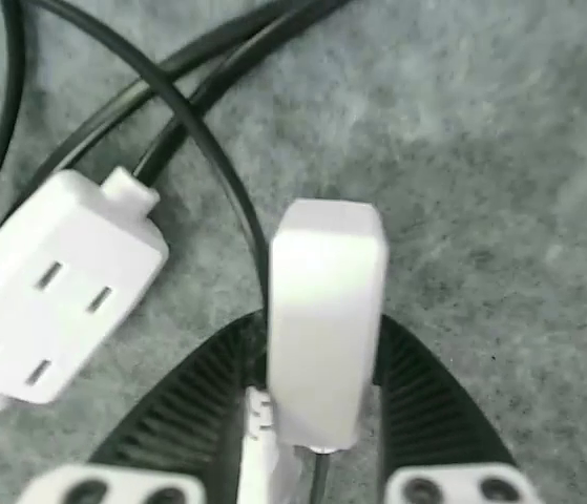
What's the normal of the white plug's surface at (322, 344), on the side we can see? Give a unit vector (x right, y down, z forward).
[-0.17, 0.43, -0.89]
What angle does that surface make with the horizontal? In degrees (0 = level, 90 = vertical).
8°
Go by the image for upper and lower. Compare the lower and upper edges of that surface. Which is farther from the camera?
lower
